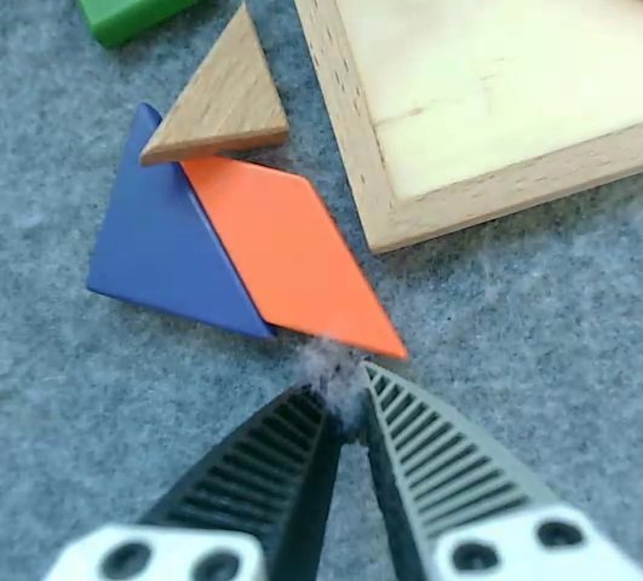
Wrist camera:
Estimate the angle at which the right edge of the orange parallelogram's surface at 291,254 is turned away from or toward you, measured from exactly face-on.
15° toward me
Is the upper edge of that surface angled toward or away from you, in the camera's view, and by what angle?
7° away from me
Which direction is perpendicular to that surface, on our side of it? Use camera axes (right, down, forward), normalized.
(-0.20, -0.06, -0.98)
